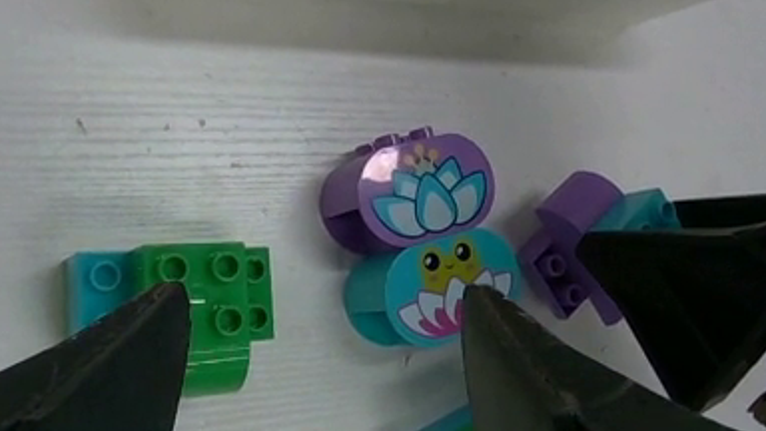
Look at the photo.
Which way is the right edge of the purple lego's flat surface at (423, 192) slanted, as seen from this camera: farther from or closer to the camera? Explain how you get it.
Normal (right, down, forward): x=0.50, y=-0.14, z=-0.86
Result: farther
